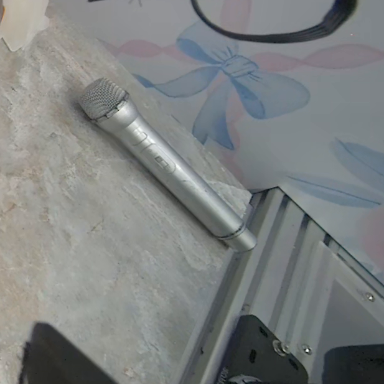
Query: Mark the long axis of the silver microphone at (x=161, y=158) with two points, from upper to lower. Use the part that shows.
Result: (x=88, y=85) and (x=250, y=249)
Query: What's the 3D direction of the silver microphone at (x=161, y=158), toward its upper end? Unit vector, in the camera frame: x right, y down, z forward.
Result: x=-0.56, y=-0.69, z=-0.46
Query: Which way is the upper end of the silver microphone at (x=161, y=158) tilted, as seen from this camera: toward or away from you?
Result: Toward me.
